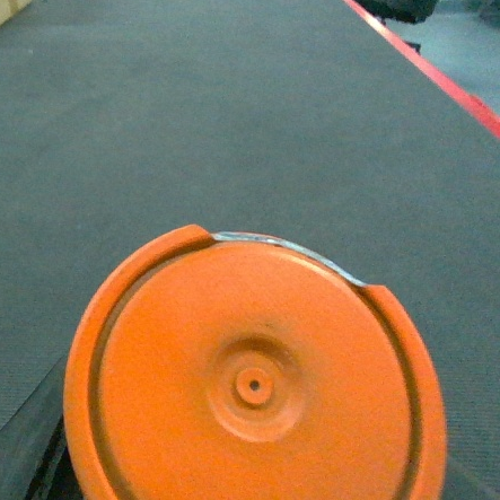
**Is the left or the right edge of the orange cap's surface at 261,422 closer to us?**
the left edge

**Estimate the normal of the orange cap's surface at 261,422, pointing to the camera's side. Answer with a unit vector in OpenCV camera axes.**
(0.22, -0.18, -0.96)

